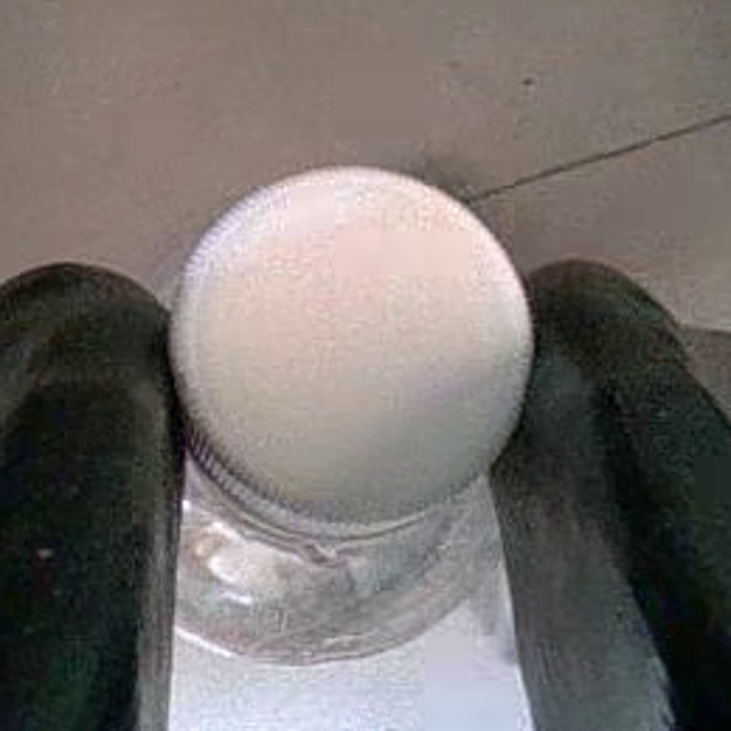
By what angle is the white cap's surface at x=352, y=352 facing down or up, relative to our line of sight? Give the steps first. Normal (right, down, forward): x=0.09, y=-0.14, z=-0.99
Result: 9° up
